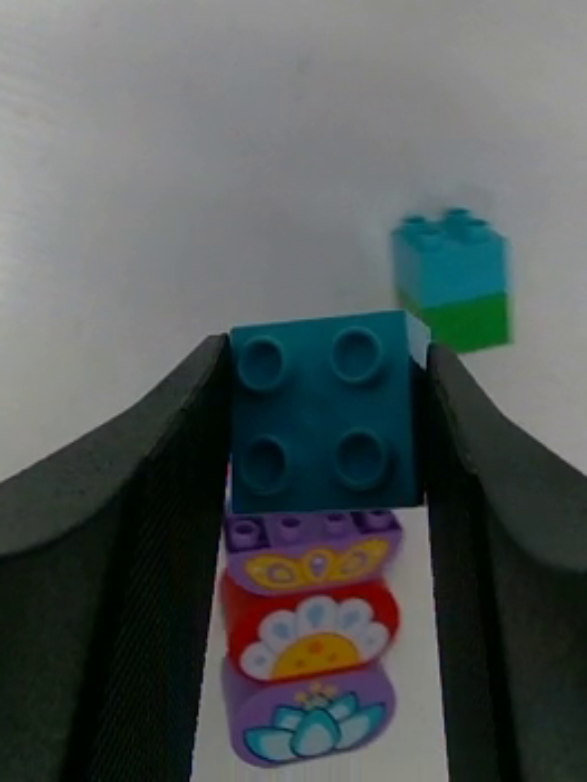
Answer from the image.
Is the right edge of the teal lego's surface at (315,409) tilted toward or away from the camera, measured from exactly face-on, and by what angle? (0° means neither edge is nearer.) 9° toward the camera
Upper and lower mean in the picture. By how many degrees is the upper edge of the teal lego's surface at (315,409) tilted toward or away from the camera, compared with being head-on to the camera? 4° away from the camera
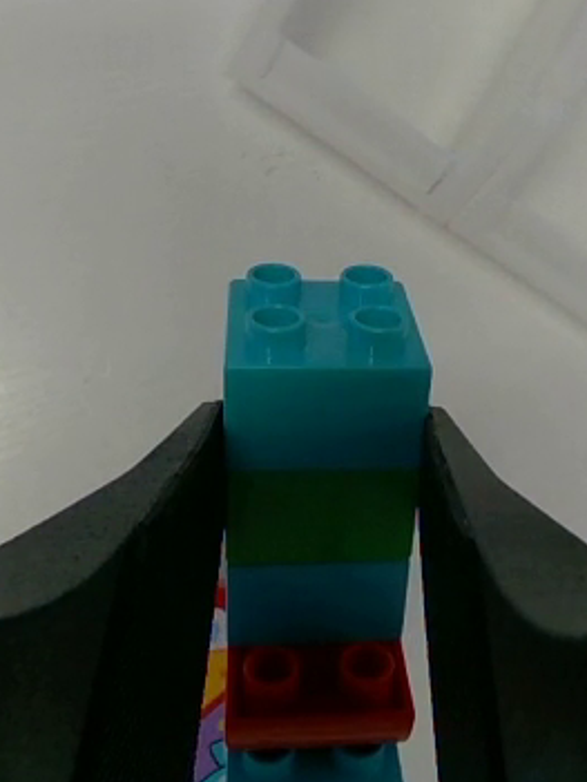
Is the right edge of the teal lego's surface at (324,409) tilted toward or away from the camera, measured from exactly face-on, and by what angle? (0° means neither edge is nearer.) 4° away from the camera
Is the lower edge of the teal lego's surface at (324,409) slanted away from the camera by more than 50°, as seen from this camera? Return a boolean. False
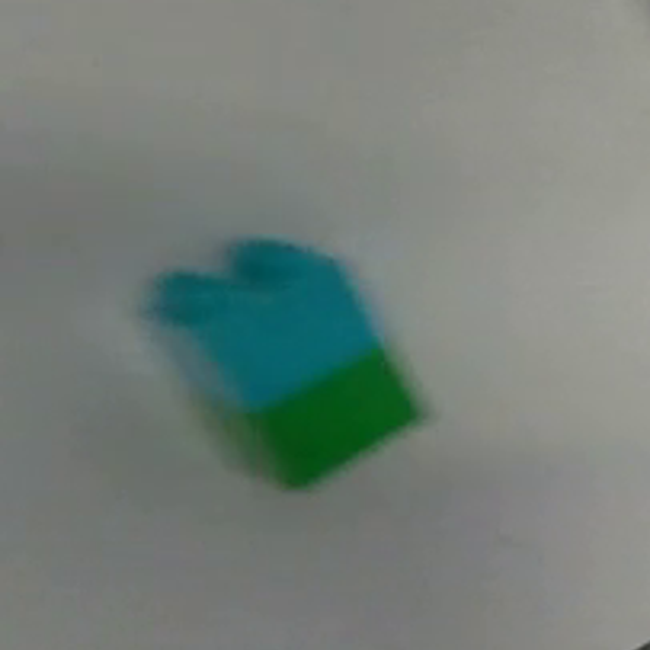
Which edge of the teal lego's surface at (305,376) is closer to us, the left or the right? The left edge
